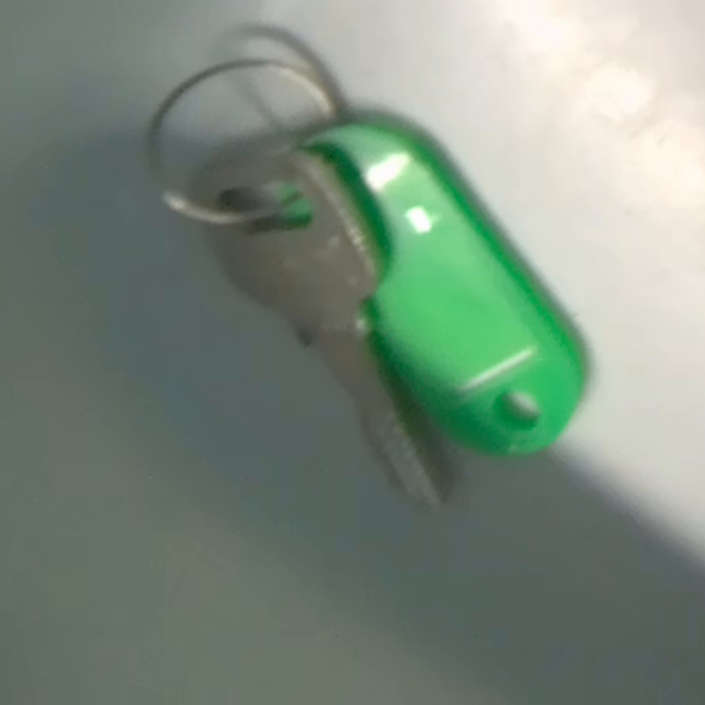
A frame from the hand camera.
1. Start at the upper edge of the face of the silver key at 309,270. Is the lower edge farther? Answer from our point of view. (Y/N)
Y
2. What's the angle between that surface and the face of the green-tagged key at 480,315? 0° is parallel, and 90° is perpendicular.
14 degrees.
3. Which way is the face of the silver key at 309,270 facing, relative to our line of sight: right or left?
Left.
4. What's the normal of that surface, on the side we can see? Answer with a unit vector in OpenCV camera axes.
[-0.35, 0.65, -0.67]
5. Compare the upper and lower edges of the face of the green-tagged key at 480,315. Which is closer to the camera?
The upper edge.
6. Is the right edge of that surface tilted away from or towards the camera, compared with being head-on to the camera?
Towards the camera.
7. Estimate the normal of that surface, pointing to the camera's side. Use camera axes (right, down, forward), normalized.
[-0.56, 0.54, -0.63]
